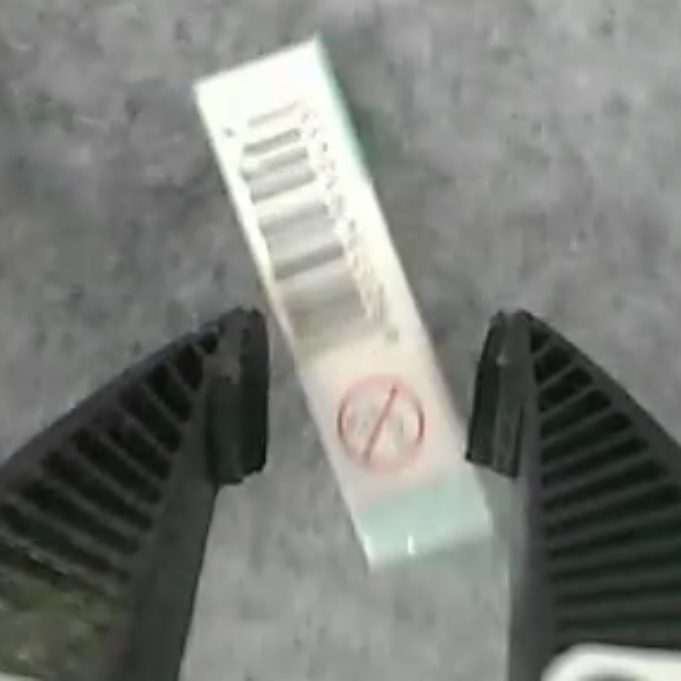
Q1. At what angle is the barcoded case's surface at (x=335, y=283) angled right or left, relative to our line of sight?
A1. Left by 4 deg

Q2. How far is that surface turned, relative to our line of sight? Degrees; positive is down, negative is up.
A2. 8

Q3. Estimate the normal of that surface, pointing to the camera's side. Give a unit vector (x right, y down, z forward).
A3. (-0.06, 0.19, -0.98)

